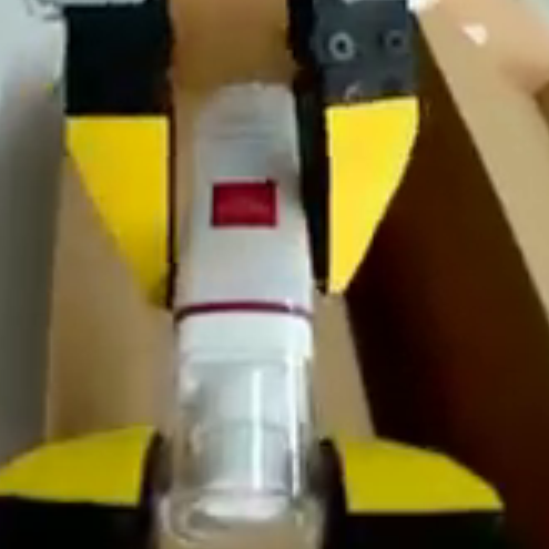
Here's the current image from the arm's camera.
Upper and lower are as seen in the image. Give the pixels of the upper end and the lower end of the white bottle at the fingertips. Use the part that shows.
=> [244, 84] and [248, 538]
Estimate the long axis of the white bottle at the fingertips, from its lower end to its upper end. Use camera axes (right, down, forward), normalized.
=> [-0.04, -0.77, 0.64]
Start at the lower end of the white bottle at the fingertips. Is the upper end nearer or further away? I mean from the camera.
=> Further away.
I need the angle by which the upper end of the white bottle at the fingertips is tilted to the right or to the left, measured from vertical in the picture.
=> 0°.
